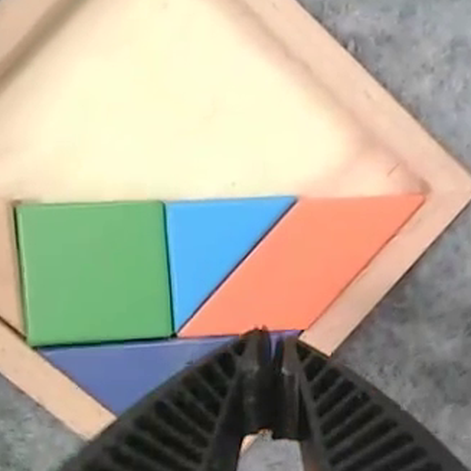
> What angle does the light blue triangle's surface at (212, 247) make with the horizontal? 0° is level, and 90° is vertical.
1°
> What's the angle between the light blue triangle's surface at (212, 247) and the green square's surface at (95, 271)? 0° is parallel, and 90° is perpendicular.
1°
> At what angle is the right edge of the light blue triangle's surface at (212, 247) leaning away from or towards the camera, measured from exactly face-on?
0°
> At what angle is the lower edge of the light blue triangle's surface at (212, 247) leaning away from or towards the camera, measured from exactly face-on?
2° away
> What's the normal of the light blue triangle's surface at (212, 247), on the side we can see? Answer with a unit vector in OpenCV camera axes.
(0.03, 0.02, -1.00)
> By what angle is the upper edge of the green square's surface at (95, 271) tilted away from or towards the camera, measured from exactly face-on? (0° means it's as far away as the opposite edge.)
5° towards
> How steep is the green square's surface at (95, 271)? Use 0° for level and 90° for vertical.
1°
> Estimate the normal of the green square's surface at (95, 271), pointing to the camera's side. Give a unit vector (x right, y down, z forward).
(0.02, 0.04, -1.00)
